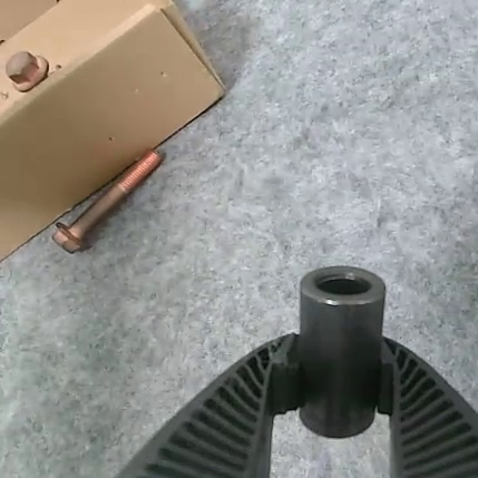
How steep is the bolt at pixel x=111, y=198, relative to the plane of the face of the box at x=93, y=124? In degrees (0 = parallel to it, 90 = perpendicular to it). 17 degrees.
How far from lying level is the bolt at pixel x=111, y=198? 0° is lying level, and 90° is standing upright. 4 degrees.
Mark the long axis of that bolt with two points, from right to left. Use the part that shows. x=158, y=152 and x=61, y=247
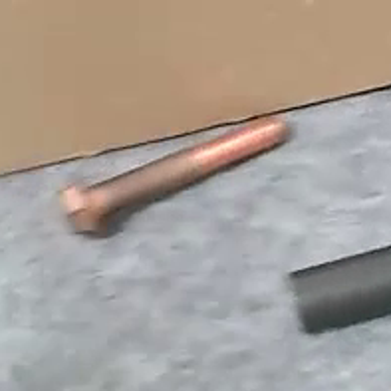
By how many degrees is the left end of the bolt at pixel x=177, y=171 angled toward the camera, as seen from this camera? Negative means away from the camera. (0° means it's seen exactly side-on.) 6
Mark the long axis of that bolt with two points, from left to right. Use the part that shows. x=68, y=217 and x=287, y=125
